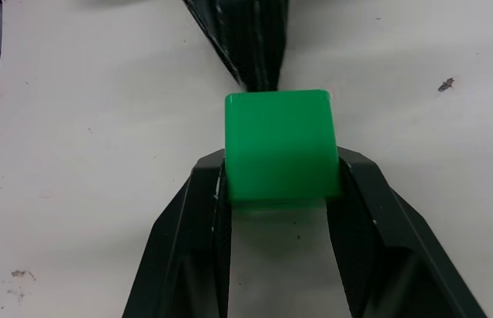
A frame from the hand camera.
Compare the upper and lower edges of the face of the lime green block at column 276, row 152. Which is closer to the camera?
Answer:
the lower edge
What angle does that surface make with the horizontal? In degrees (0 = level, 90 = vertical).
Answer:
2°
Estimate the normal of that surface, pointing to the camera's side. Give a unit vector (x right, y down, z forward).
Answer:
[-0.06, -0.25, -0.97]
